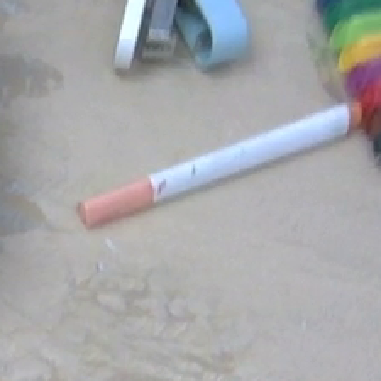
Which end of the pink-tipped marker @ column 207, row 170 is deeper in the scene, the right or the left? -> the right end
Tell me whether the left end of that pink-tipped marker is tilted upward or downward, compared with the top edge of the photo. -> downward
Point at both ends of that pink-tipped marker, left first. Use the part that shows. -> column 79, row 216 and column 360, row 114
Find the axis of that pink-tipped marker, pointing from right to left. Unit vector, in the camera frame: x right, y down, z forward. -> x=-0.86, y=0.29, z=-0.43
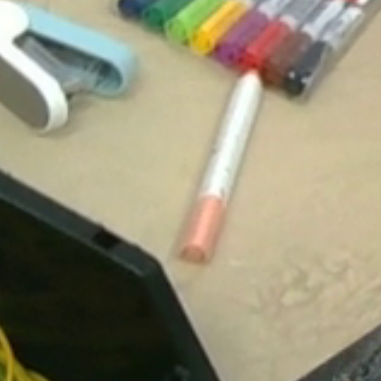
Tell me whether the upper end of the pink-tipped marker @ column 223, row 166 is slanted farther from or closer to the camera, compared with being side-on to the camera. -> farther from the camera
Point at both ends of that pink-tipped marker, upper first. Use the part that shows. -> column 254, row 72 and column 192, row 262
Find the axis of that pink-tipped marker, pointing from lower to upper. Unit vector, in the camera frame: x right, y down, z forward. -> x=0.22, y=-0.68, z=0.70
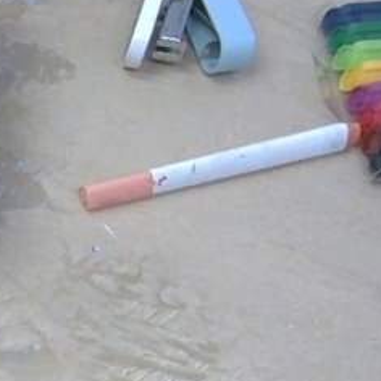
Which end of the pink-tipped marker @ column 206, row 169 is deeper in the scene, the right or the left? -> the right end
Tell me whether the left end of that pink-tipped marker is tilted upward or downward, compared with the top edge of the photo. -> downward
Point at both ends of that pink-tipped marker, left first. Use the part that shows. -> column 79, row 200 and column 360, row 133
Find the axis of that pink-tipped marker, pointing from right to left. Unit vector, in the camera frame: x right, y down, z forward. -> x=-0.87, y=0.20, z=-0.45
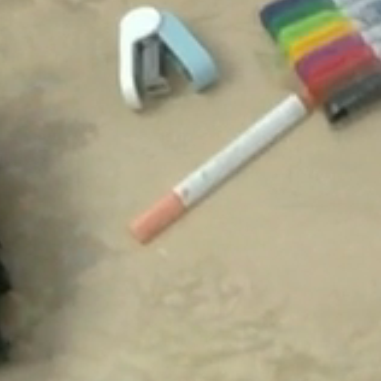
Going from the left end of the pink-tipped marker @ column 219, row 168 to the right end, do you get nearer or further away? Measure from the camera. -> further away
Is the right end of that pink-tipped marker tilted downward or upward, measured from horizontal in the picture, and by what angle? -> upward by 39 degrees
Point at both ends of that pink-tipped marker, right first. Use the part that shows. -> column 304, row 100 and column 133, row 237
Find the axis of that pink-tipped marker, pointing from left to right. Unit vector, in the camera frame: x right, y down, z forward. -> x=0.77, y=-0.61, z=0.19
